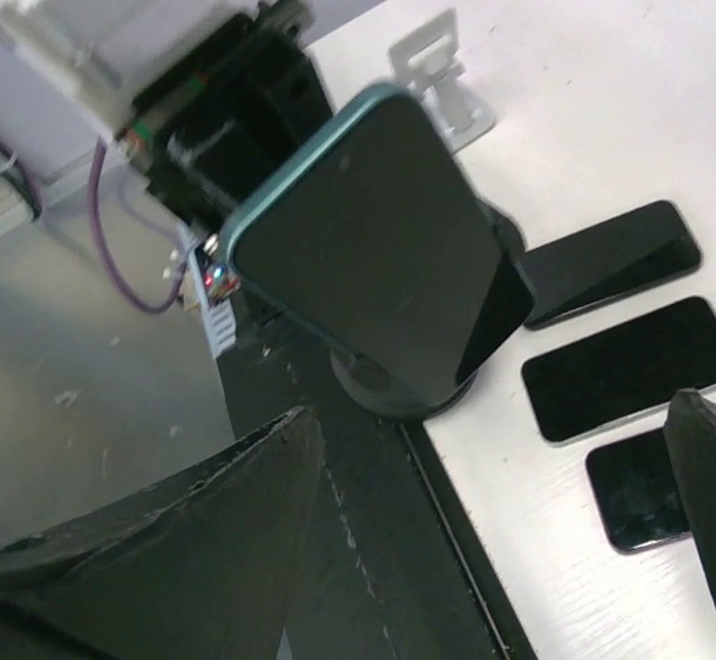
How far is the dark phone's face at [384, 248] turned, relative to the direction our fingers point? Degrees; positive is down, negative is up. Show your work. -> Normal (right, down, forward): (0.48, 0.53, -0.70)
Fingers: (0.15, -0.77, 0.63)
Result: -7
